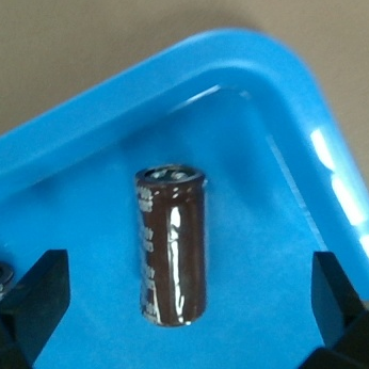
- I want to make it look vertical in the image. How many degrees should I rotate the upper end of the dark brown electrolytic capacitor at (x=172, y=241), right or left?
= turn it right by 2°
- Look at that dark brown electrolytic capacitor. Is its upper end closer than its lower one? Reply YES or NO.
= YES
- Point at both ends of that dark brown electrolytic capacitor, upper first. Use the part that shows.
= (x=169, y=164) and (x=174, y=326)
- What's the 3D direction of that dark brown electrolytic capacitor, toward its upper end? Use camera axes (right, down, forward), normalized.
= (-0.03, -0.94, -0.33)
